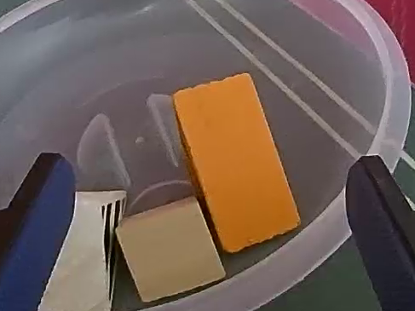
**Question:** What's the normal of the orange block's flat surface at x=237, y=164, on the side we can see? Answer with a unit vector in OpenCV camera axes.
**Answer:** (0.13, -0.01, -0.99)

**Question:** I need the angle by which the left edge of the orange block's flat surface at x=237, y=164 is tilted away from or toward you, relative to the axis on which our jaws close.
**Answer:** 7 degrees toward

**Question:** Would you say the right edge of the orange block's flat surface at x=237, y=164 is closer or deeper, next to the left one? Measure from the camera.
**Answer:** deeper

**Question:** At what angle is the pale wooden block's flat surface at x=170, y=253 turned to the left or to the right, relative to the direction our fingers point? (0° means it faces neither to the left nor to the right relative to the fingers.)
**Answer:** 3 degrees right

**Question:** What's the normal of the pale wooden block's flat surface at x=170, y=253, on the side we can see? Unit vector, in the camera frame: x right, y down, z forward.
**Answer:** (0.05, -0.03, -1.00)

